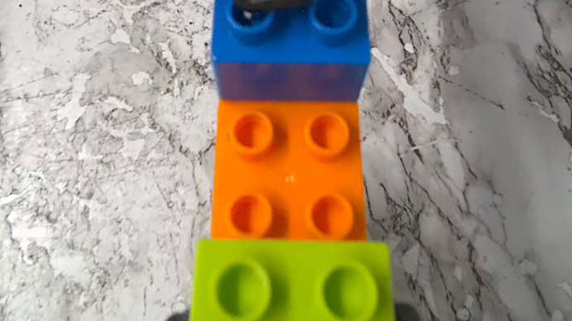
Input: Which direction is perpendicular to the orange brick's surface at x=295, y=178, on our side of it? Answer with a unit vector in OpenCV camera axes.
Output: [-0.04, -0.34, -0.94]
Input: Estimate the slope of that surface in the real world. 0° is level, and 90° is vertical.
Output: 4 degrees
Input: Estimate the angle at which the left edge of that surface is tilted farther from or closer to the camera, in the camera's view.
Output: 2 degrees farther
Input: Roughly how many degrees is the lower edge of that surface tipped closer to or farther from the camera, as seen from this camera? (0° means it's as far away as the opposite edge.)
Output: 18 degrees closer
